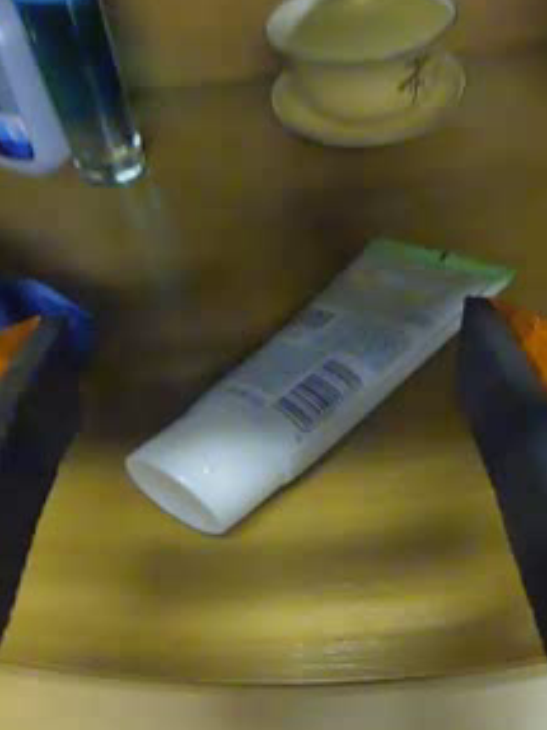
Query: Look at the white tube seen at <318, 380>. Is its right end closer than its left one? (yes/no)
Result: No
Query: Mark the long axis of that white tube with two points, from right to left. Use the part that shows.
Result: <461, 238> and <165, 512>
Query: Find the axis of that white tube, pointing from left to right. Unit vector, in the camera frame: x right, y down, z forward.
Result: [0.59, -0.60, 0.54]
